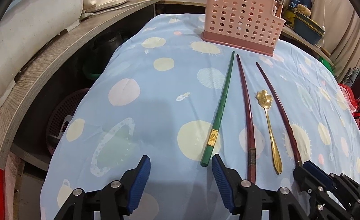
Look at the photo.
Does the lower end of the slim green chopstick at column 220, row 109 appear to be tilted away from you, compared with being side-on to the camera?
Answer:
No.
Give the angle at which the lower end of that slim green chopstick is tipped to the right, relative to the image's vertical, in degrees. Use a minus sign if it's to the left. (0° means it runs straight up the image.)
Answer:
-14
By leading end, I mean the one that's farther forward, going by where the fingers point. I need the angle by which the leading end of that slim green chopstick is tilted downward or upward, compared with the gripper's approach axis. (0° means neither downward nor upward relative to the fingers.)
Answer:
42° up.
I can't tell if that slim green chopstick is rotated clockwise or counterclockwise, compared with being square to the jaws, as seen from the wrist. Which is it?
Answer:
CW.
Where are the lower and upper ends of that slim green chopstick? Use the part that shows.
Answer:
column 203, row 166 and column 233, row 50
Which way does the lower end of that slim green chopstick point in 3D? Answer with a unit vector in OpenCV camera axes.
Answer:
(-0.37, 0.74, -0.57)
